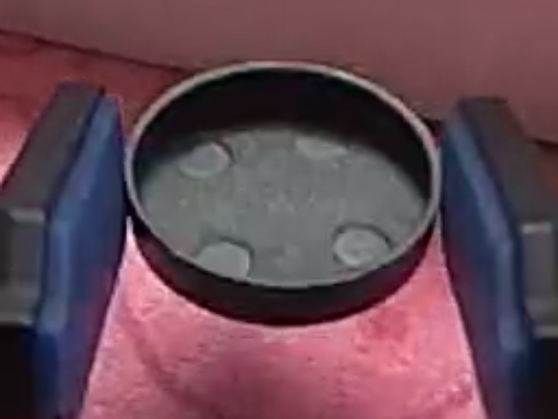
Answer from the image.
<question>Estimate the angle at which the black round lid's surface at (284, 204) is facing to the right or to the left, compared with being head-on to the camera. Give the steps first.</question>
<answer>Normal (right, down, forward): [0.04, -0.63, -0.78]
Result: right by 3°</answer>
